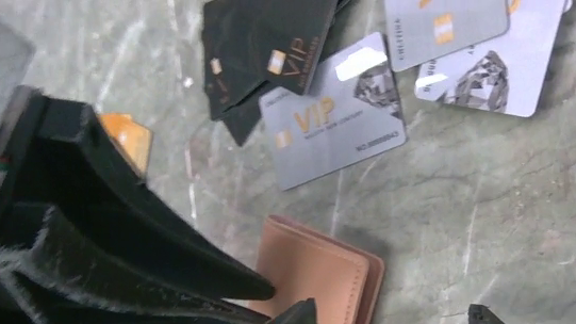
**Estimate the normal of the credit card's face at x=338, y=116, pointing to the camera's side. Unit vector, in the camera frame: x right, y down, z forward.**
[-0.72, -0.04, -0.70]

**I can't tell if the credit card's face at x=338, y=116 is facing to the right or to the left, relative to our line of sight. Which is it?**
Left.

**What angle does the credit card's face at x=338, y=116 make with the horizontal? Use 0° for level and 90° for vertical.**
2 degrees.

